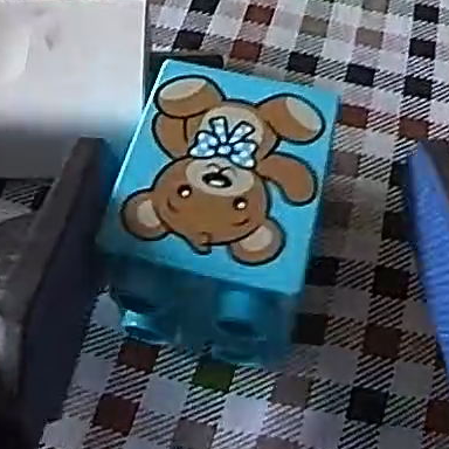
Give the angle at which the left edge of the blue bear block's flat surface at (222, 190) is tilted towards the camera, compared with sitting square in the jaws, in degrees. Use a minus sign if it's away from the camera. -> 2
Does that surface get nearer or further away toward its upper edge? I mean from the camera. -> further away
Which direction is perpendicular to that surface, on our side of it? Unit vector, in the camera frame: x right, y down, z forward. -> x=0.00, y=-0.40, z=-0.91
